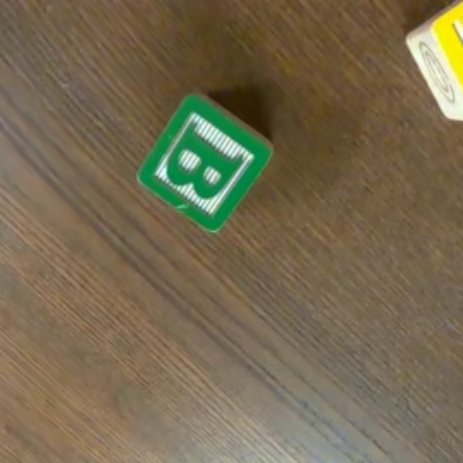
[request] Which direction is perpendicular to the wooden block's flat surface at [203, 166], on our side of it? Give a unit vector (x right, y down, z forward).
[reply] (-0.08, 0.21, -0.97)
